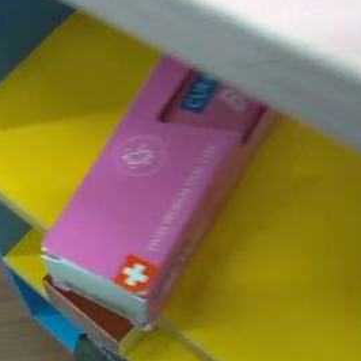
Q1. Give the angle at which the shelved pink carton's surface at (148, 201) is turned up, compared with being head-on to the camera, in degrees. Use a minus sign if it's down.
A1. 29

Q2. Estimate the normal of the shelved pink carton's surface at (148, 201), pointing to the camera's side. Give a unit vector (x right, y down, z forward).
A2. x=0.04, y=-0.52, z=-0.86

